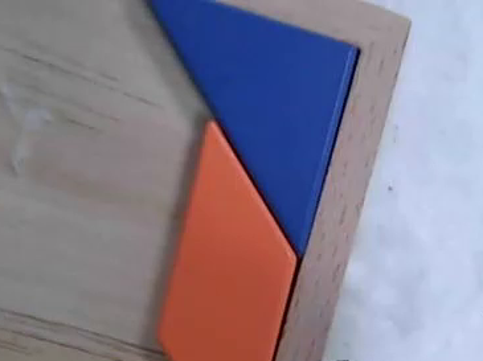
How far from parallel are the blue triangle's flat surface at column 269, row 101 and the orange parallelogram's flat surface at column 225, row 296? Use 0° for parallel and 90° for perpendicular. 2 deg.
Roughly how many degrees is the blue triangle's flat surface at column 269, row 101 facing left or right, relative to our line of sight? Left by 9 deg.
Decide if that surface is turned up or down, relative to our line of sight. Up.
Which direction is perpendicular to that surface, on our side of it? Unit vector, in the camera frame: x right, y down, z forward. x=-0.19, y=-0.22, z=-0.96
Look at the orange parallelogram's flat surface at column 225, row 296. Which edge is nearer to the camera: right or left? Right.
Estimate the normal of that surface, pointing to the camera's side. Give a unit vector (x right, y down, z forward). x=-0.22, y=-0.19, z=-0.96
